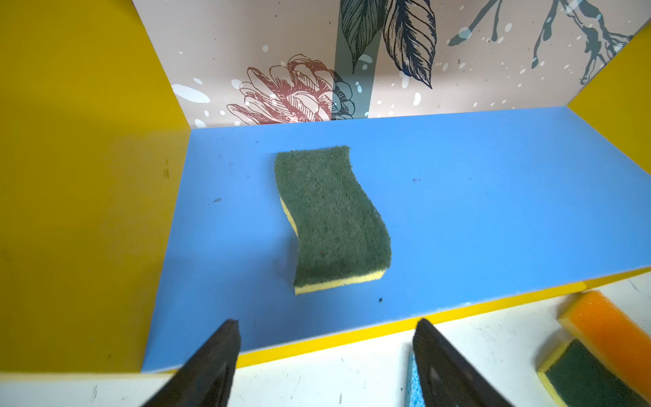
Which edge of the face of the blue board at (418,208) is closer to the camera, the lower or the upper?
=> Lower
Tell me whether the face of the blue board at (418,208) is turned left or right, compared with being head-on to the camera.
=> Right
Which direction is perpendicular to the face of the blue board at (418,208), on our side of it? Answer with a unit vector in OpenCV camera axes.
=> [0.07, -0.56, -0.82]
